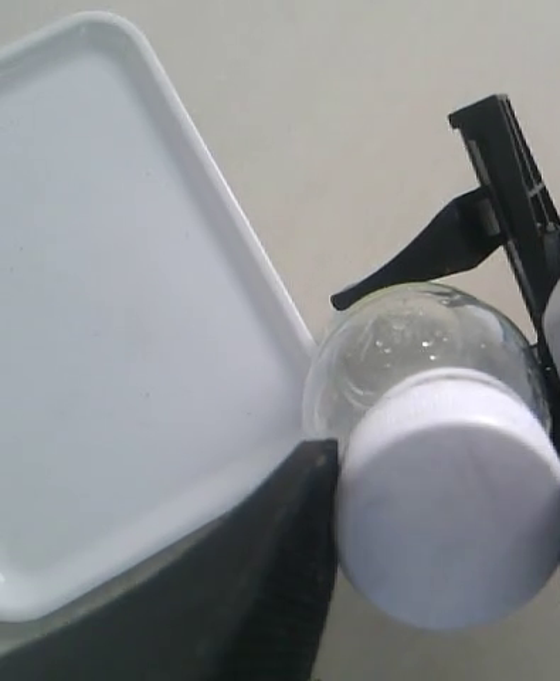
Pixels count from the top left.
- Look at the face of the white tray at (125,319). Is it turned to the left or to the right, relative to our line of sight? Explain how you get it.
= Normal (right, down, forward): x=-0.17, y=-0.09, z=-0.98
Result: left
